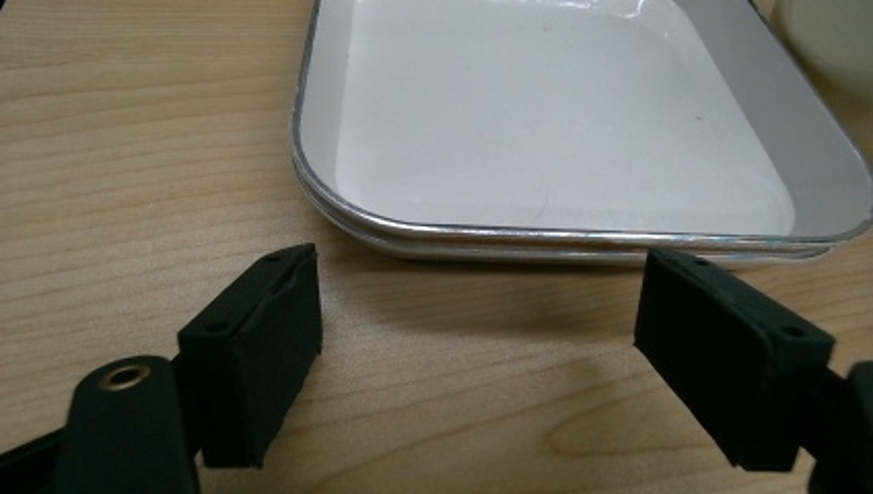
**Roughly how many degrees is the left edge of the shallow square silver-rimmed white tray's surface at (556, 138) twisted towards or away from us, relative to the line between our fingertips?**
7° towards us

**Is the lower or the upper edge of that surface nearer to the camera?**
the lower edge

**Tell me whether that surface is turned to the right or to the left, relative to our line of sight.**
to the right

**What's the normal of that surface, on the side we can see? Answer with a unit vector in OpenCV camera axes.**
(0.12, -0.51, -0.85)

